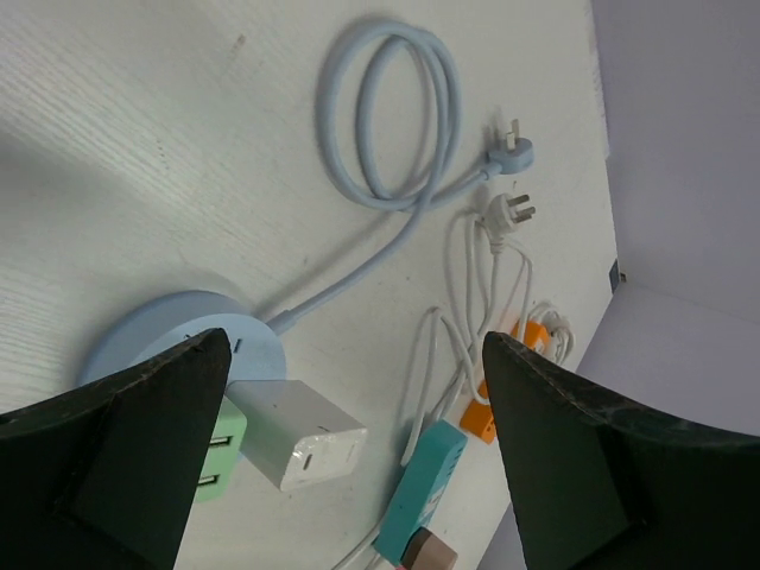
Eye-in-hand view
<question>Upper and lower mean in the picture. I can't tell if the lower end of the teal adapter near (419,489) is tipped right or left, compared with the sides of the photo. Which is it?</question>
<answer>left</answer>
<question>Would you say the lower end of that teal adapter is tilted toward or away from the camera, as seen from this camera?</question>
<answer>away</answer>
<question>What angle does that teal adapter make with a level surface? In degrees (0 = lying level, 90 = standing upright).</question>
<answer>9°</answer>
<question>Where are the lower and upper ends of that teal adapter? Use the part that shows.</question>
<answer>(382,557) and (454,427)</answer>
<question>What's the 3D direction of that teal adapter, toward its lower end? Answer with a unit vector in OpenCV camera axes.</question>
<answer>(-0.39, 0.88, 0.25)</answer>
